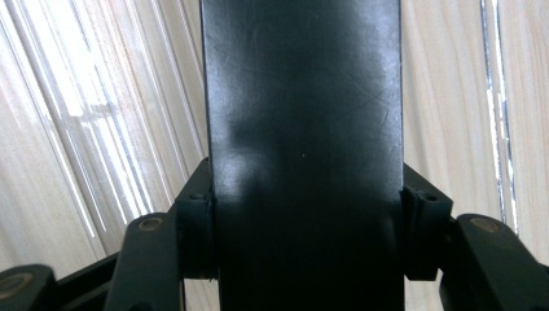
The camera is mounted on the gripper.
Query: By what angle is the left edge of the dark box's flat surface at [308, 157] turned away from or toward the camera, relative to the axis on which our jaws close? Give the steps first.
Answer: Normal (right, down, forward): (0.01, 0.08, -1.00)
Line between the fingertips: (1.00, 0.01, 0.01)
Result: 0°
